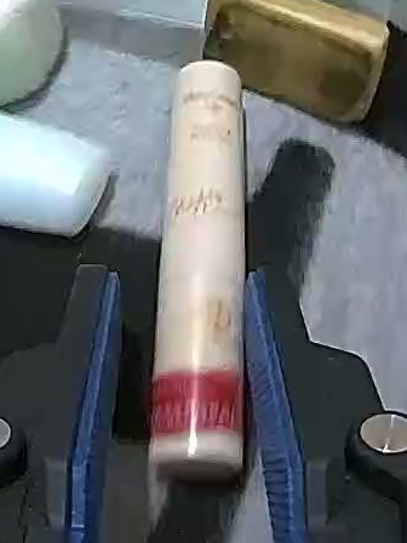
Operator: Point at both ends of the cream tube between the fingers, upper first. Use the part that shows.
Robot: <211, 61> and <192, 480>
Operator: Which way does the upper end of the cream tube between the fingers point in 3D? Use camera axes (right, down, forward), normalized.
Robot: (0.04, -0.91, 0.40)
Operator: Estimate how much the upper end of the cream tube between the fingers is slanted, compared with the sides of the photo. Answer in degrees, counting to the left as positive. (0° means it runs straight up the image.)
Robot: -3
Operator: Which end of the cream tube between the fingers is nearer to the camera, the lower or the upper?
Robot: lower
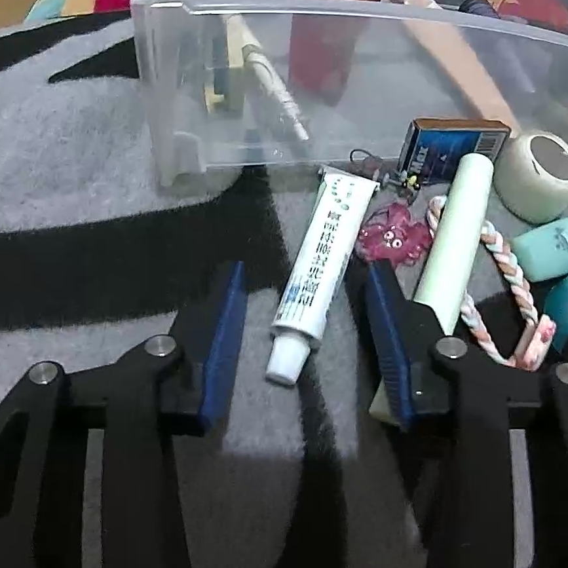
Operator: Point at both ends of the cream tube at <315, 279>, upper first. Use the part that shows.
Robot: <350, 173> and <277, 383>
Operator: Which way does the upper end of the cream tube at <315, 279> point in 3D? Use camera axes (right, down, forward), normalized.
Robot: (0.33, -0.84, 0.43)
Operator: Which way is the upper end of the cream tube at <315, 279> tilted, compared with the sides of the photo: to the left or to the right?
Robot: right
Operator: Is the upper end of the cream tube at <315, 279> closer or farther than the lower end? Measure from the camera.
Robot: farther
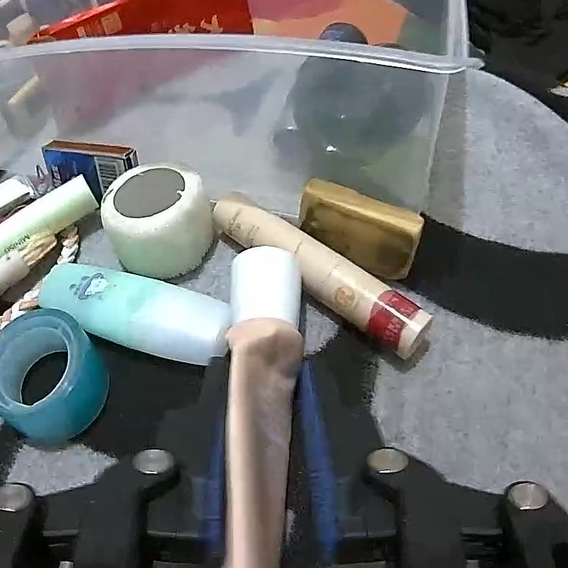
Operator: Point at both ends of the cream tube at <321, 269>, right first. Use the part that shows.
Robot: <421, 342> and <220, 196>
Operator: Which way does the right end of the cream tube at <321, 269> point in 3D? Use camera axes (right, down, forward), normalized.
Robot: (0.70, 0.55, -0.45)
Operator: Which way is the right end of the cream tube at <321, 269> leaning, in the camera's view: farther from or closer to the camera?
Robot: closer
